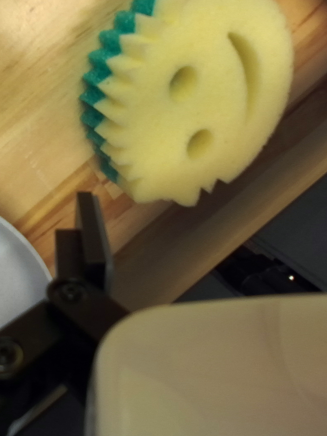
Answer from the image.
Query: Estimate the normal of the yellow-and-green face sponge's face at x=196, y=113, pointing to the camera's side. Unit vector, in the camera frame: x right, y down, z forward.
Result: [0.56, 0.47, -0.68]
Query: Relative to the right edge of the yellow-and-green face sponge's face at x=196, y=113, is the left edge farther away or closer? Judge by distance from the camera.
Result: Closer
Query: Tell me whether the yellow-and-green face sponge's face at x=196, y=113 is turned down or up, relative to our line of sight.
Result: Down
